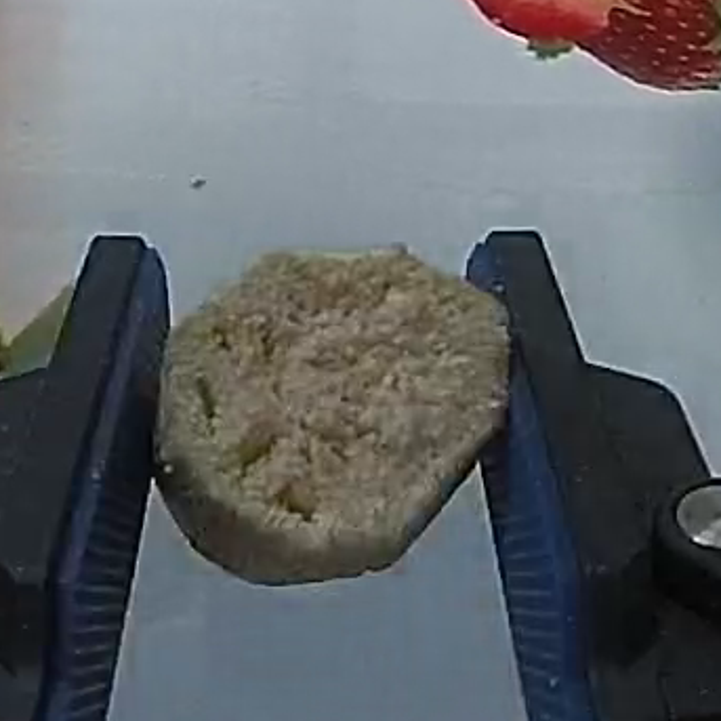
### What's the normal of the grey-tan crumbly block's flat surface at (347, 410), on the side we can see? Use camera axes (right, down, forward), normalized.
(0.21, -0.43, -0.88)

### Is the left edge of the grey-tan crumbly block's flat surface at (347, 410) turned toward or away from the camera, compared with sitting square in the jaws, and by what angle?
Toward the camera by 9°.

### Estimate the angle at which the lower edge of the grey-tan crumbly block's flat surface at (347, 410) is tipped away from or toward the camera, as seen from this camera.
Toward the camera by 24°.

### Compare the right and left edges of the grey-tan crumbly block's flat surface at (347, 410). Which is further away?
The right edge.

